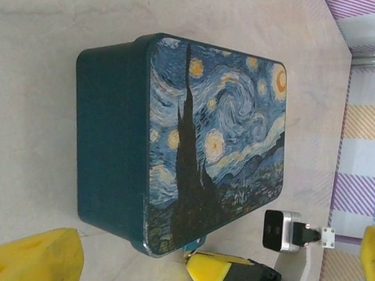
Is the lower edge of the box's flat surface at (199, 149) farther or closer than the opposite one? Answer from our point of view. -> Farther.
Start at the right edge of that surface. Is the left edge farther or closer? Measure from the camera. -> Closer.
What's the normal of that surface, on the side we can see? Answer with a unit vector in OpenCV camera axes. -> (0.74, 0.09, -0.67)
